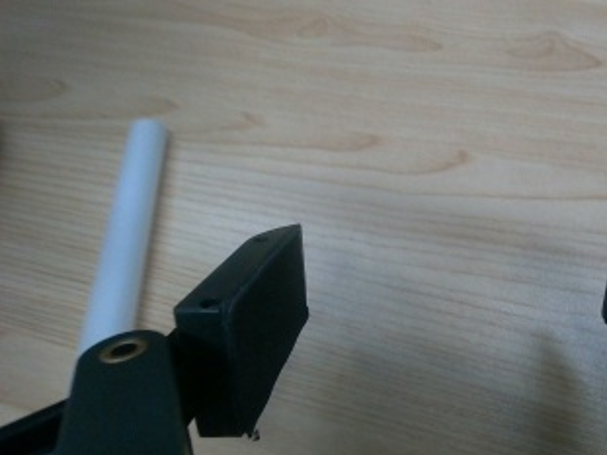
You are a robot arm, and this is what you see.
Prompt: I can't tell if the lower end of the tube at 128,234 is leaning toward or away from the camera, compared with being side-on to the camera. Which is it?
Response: Toward

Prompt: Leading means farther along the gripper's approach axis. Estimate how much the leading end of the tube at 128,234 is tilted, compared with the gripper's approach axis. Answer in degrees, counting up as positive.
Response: 43

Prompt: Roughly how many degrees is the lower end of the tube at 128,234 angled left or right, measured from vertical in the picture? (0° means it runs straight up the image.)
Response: 11° left

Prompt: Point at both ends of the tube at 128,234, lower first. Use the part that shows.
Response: 104,356 and 151,118

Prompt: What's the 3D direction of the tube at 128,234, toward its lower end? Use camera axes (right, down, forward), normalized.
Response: x=0.03, y=0.85, z=-0.52

